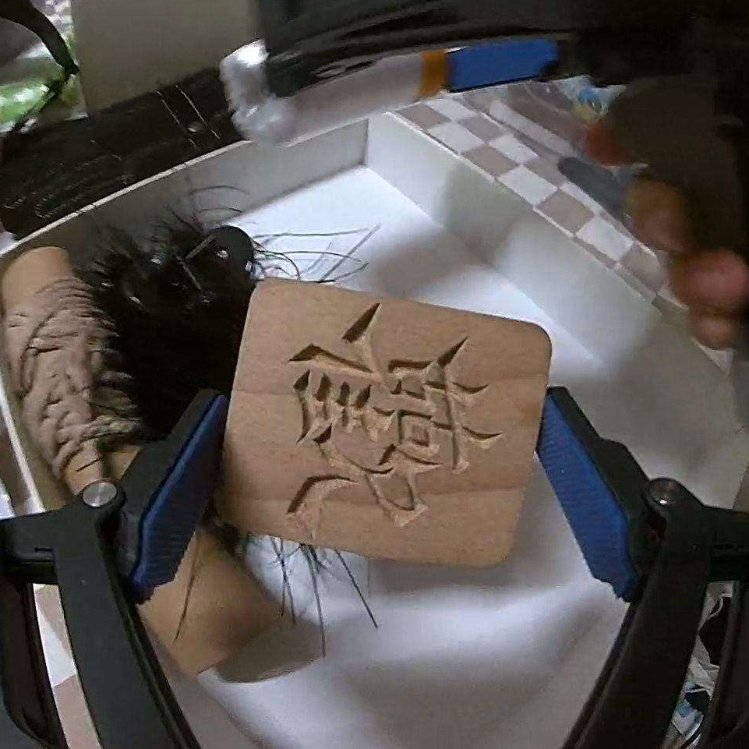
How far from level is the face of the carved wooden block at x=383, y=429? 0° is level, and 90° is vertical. 28 degrees.
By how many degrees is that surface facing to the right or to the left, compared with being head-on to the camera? Right by 1 degree.
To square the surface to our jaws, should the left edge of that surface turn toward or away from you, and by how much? Turn it toward me by 1 degree.
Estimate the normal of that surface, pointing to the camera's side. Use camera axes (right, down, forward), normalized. [0.00, -0.05, -1.00]
